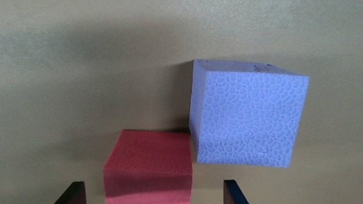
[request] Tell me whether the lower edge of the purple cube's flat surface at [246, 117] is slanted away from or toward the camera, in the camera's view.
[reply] Away
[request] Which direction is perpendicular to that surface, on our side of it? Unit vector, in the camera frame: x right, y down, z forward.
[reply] [0.02, 0.29, -0.96]
